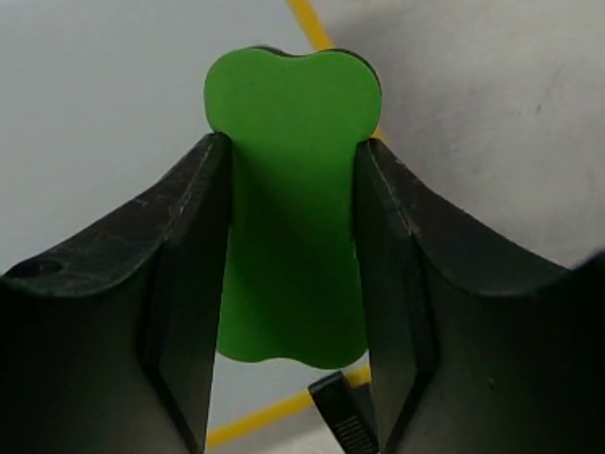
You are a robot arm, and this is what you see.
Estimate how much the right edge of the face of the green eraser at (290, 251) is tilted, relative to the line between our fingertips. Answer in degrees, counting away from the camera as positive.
-7
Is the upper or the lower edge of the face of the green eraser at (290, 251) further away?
Lower
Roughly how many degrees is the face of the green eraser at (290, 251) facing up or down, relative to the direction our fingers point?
44 degrees up
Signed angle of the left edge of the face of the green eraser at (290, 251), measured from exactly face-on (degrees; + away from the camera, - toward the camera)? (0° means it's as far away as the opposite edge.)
7
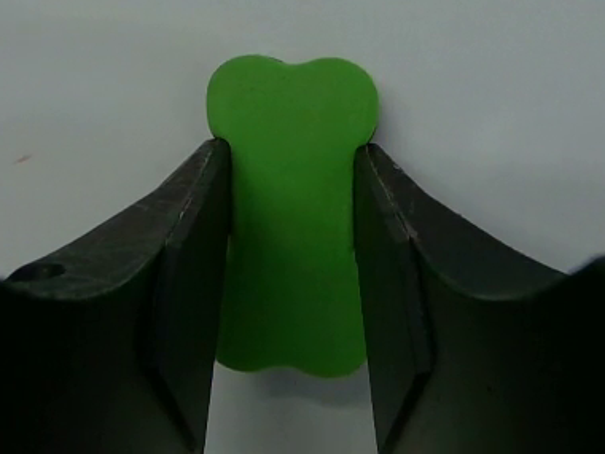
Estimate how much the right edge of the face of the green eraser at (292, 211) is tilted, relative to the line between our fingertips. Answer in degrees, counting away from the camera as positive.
-3
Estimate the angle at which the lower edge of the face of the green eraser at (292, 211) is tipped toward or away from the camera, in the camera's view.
8 degrees away
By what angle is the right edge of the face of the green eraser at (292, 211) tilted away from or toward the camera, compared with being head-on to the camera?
3 degrees toward
